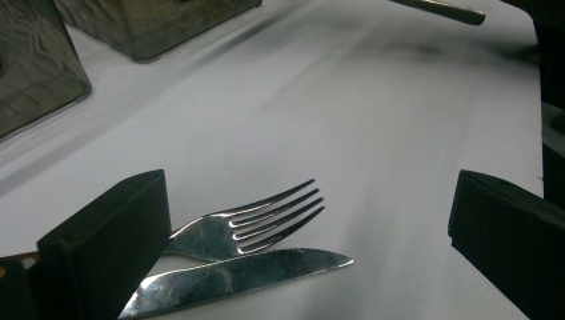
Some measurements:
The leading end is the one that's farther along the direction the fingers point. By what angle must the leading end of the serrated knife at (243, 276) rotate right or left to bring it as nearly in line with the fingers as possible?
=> Turn it 73 deg left.
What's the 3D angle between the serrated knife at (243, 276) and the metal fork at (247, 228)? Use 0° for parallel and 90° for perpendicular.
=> 8 deg.
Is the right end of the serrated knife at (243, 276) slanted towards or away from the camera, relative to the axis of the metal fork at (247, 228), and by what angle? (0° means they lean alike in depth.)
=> 3 deg towards the camera.
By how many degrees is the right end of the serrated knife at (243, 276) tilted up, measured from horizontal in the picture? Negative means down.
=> 12
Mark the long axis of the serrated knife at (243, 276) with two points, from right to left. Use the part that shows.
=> (350, 252) and (119, 302)
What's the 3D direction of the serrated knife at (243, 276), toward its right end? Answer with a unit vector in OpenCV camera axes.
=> (0.96, -0.11, 0.27)
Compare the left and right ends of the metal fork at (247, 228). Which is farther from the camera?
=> The right end.
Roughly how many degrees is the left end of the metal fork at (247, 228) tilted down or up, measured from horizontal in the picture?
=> 16 deg down.
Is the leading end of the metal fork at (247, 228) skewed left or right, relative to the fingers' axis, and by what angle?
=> 66 deg right.
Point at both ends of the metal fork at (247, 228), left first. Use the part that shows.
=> (163, 253) and (325, 205)
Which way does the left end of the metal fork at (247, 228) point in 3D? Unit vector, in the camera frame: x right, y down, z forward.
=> (-0.91, 0.20, -0.36)
